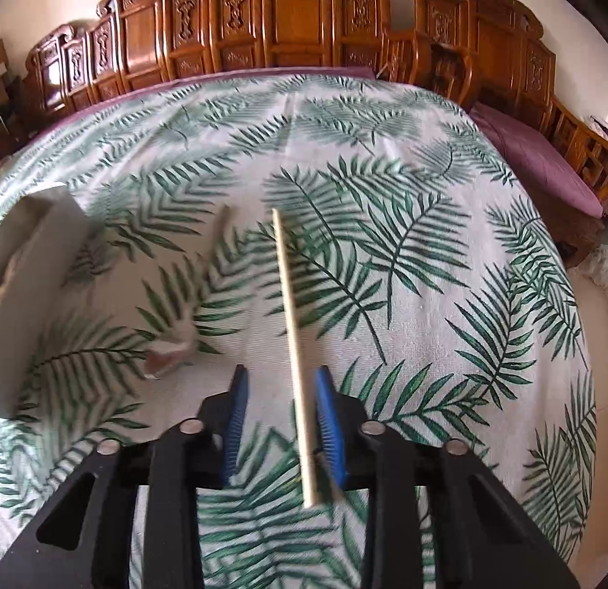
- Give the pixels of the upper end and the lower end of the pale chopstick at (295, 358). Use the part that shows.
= (276, 208) and (313, 507)
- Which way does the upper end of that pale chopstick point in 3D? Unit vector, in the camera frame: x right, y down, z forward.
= x=-0.14, y=-0.86, z=0.50
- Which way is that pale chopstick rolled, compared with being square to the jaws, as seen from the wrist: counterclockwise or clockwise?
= Counterclockwise.
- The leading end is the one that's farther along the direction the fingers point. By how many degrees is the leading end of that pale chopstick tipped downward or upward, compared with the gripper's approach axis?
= Upward by 47 deg.
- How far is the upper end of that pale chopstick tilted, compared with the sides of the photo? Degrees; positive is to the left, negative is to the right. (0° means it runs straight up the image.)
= 7
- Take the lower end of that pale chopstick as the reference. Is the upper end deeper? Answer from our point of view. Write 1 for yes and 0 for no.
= 1
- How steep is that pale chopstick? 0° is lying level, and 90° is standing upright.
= 0 deg.
